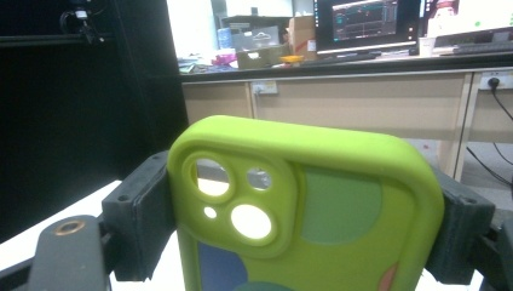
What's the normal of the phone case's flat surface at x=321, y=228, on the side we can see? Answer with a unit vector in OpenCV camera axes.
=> [-0.24, 0.29, -0.93]
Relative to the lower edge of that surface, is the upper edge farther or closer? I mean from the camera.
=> closer
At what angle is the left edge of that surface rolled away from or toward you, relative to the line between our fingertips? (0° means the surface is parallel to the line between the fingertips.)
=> 14 degrees away
